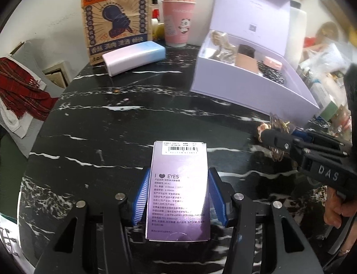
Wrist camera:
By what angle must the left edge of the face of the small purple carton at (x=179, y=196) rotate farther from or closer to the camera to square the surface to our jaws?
turn it 2° farther from the camera
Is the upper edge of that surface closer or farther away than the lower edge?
farther away
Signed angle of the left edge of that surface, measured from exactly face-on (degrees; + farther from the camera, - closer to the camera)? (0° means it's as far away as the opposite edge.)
-4
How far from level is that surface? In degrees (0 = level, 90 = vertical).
0°
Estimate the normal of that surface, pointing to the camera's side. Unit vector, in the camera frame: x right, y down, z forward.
[0.06, -0.55, -0.83]
